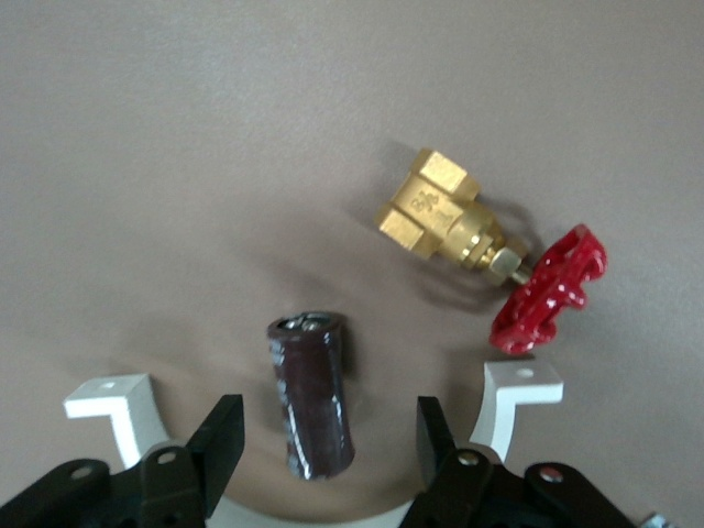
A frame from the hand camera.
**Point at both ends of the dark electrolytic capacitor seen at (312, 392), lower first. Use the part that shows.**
(322, 479) and (303, 312)

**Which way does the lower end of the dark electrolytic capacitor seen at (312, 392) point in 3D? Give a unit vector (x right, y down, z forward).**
[0.09, 0.98, 0.16]

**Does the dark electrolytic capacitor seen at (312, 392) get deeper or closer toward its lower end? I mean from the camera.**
deeper

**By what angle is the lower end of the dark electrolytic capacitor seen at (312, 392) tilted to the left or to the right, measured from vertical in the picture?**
to the right by 7°

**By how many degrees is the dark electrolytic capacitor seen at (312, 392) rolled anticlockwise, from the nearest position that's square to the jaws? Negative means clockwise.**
4

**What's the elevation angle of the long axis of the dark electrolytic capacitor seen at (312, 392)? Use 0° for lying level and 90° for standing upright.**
1°

